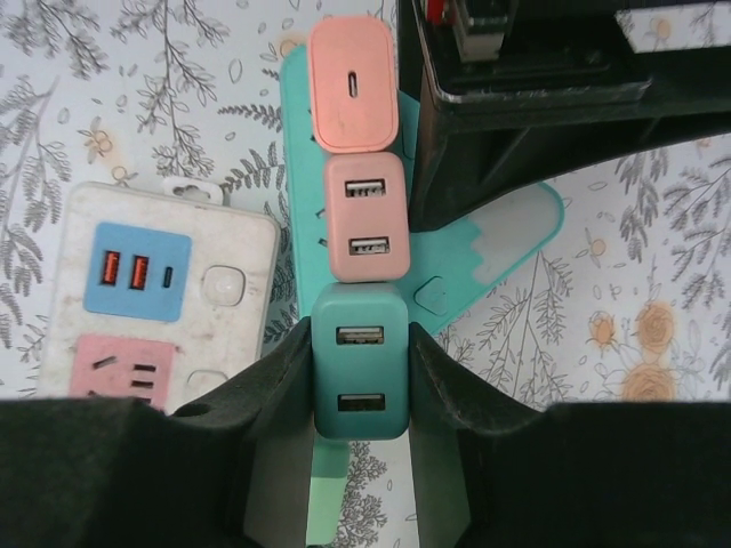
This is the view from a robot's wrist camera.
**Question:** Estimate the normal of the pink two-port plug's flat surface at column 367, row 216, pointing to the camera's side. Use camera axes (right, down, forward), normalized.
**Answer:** x=0.08, y=0.06, z=-0.99

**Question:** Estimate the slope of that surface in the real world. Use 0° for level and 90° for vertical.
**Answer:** 10 degrees.

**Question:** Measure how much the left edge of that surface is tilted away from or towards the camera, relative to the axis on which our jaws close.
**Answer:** Towards the camera by 5 degrees.

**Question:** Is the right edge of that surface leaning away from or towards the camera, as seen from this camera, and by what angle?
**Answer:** Away from the camera by 5 degrees.

